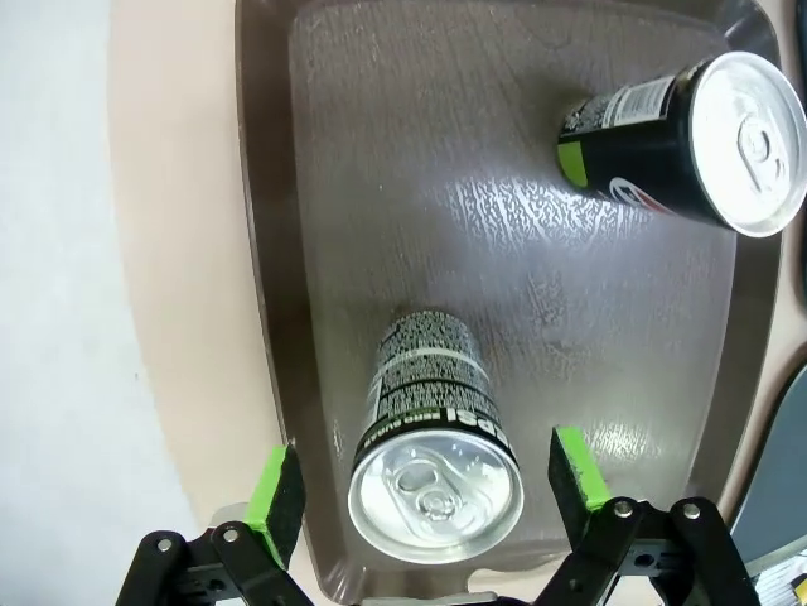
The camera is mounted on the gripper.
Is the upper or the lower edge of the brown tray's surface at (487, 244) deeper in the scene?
lower
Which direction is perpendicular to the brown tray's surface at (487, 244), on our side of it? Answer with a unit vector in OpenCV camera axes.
x=0.01, y=0.30, z=-0.96
